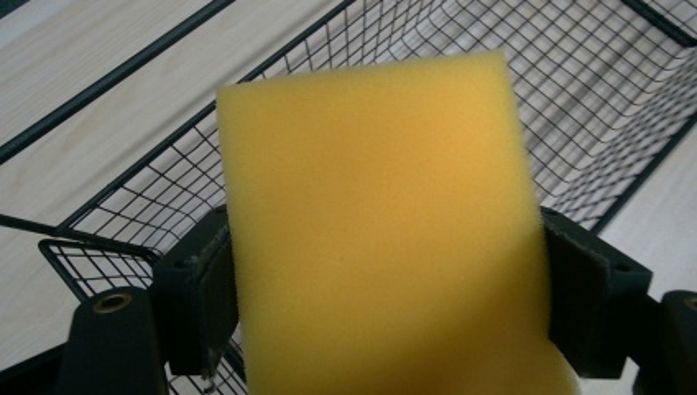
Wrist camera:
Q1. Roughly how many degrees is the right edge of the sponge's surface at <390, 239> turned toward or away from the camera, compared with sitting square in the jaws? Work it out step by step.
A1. Normal (right, down, forward): [0.05, -0.09, -0.99]
Line between the fingertips: [1.00, 0.00, 0.00]
Result: 3° away from the camera.

